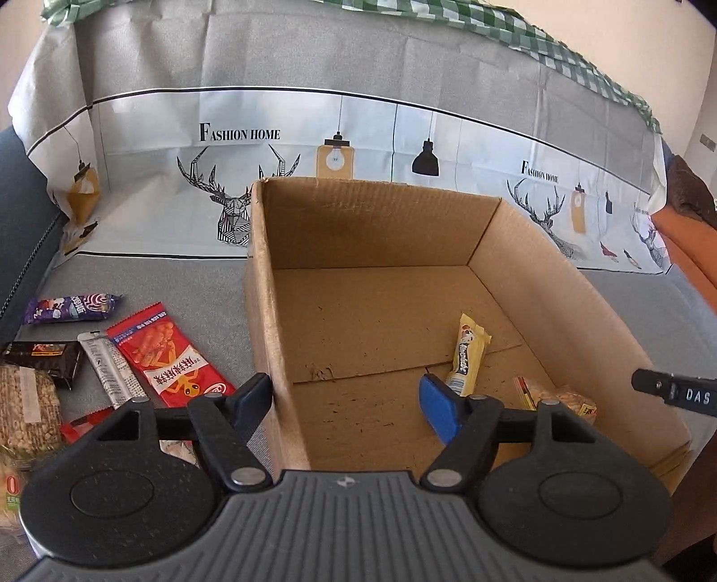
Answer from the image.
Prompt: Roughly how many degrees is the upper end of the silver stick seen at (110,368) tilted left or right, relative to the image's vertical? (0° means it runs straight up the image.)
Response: left by 31 deg

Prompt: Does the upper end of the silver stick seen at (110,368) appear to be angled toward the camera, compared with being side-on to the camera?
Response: no

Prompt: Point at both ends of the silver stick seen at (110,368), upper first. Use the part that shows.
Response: (88,328) and (136,406)

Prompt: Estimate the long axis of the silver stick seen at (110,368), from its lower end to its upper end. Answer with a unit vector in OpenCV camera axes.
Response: (-0.79, -0.53, 0.31)

